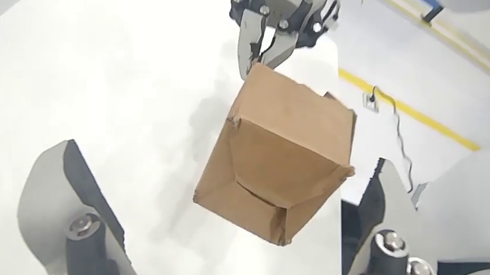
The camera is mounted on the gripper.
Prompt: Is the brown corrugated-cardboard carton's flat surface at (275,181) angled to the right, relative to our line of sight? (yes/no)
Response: No

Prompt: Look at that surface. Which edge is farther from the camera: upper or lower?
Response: Lower

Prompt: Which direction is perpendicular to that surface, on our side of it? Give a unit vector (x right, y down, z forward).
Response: x=-0.27, y=0.56, z=-0.78

